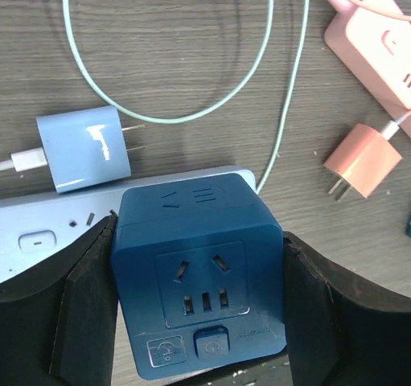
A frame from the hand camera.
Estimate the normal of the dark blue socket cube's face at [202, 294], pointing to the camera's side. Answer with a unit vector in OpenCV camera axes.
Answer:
[0.13, 0.20, -0.97]
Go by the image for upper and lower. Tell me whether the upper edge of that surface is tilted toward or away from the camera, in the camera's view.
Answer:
toward the camera
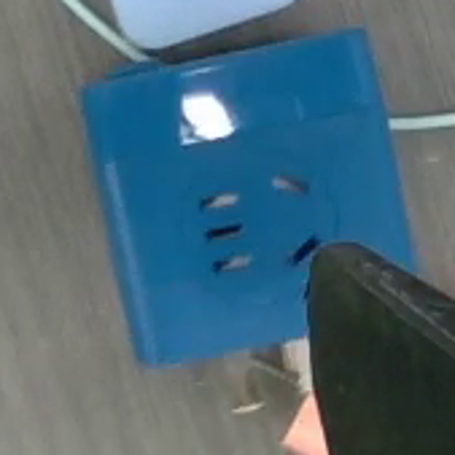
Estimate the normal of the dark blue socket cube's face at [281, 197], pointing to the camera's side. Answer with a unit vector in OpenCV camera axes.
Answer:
[0.15, 0.11, -0.98]
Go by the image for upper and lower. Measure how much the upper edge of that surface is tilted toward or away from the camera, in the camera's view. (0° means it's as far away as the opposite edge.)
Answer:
toward the camera by 5°
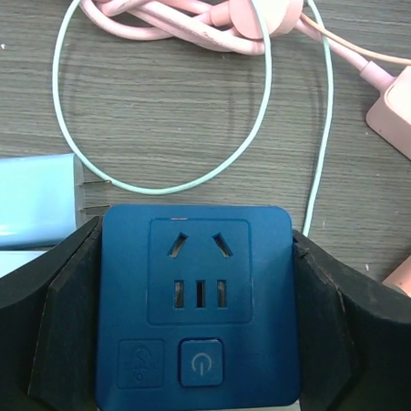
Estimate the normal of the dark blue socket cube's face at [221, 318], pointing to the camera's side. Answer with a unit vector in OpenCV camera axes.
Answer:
[0.10, -0.27, -0.96]
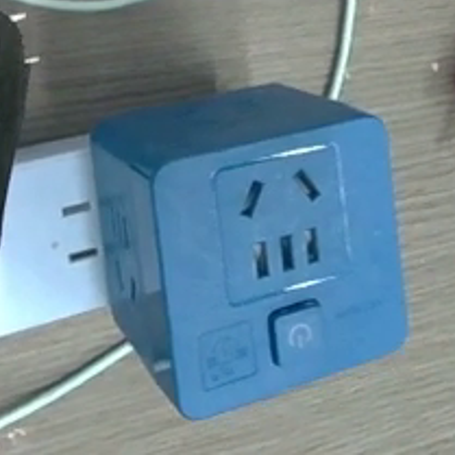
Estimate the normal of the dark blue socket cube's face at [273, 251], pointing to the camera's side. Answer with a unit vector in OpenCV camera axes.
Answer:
[0.36, 0.25, -0.90]
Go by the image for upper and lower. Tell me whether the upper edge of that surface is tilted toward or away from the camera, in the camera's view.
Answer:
toward the camera
